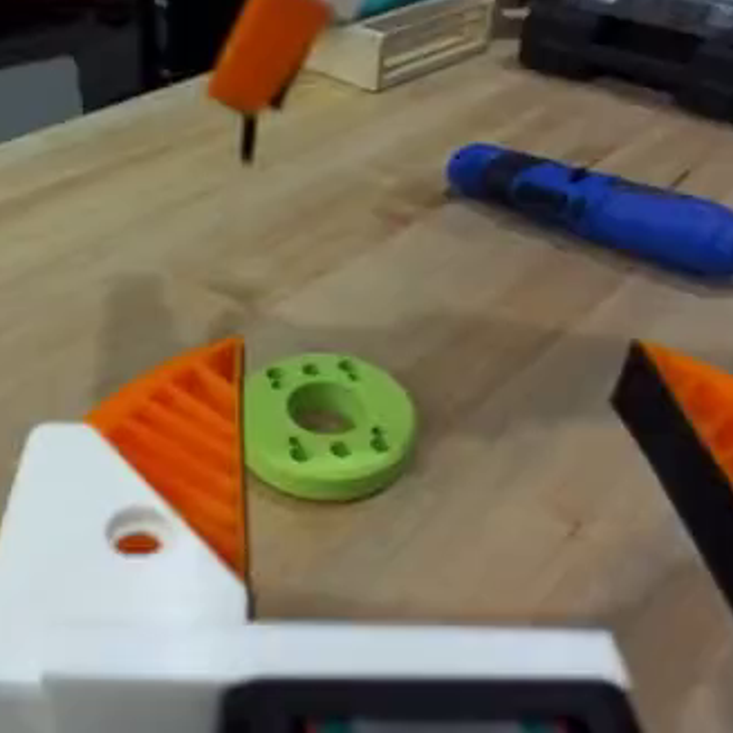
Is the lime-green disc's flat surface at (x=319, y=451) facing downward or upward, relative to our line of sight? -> Up
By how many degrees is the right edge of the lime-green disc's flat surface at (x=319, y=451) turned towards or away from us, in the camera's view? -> Away by 7 degrees
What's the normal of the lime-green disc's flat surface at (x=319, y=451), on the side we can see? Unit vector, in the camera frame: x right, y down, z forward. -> x=0.12, y=-0.76, z=-0.64
